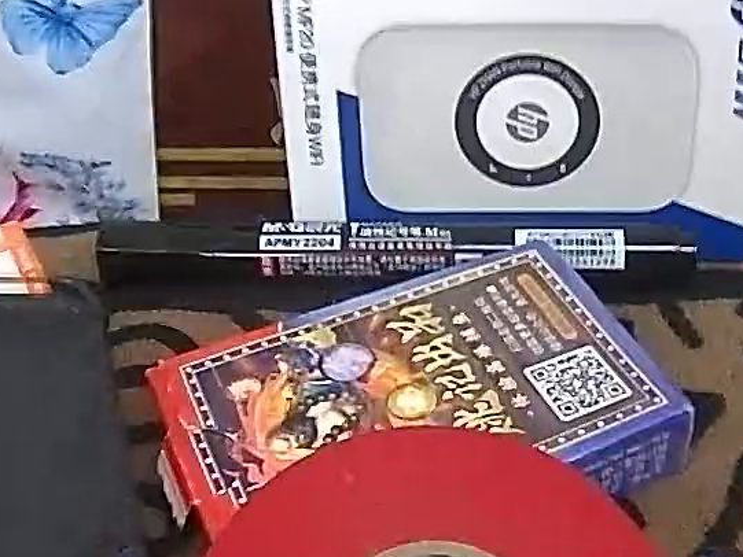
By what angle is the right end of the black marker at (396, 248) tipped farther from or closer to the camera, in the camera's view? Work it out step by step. Ends: right (696, 249); left (96, 251)
Axis, left to right (right, down, forward): [0.99, 0.00, -0.12]
Result: 6° closer
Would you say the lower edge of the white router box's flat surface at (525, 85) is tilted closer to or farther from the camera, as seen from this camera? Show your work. Normal (right, down, forward): [-0.09, 0.44, -0.89]
Result: farther
